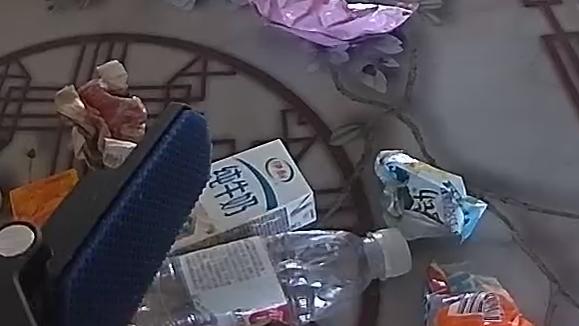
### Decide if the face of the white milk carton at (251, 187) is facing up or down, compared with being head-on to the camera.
up

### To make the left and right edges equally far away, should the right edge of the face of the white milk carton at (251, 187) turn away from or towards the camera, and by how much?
turn it away from the camera by 7 deg

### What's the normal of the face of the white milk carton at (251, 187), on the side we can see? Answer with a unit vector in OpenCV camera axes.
x=-0.05, y=-0.59, z=-0.81

